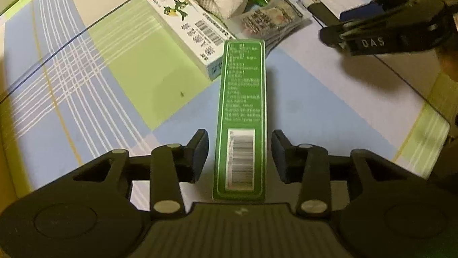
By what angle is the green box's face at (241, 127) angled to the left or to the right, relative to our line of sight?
0°.
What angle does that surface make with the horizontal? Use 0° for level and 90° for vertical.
2°.
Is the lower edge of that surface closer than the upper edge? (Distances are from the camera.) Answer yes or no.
Yes.
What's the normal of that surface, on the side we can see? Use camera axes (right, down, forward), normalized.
[-0.04, -0.36, -0.93]
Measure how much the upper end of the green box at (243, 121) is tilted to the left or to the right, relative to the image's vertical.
2° right.
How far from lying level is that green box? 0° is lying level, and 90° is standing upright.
2°.
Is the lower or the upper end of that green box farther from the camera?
Upper.
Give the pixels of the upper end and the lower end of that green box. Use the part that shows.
(245, 39) and (240, 202)
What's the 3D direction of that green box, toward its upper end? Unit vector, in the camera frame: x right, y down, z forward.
[0.05, -0.93, 0.35]
